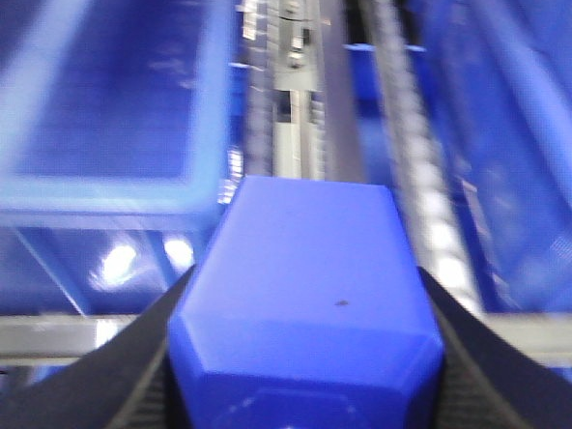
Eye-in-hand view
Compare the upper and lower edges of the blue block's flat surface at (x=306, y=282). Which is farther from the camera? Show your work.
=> Normal (right, down, forward): [0.02, -0.88, -0.48]
Result: upper
